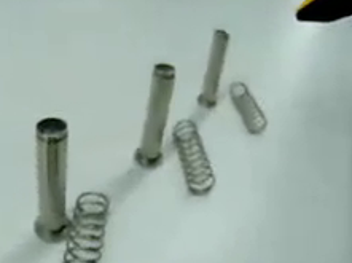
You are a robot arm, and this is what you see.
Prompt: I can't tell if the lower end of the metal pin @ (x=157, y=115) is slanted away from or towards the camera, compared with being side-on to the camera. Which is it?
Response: away from the camera

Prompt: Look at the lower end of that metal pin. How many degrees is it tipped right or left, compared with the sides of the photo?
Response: left by 11°

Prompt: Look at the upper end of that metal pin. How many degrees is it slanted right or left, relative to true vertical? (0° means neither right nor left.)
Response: 0°

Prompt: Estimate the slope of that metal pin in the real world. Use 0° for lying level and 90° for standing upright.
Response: 89°

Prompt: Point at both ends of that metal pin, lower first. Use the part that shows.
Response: (x=146, y=166) and (x=165, y=64)

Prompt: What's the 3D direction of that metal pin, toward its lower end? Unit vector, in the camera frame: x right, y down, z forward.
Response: x=-0.20, y=0.79, z=0.57

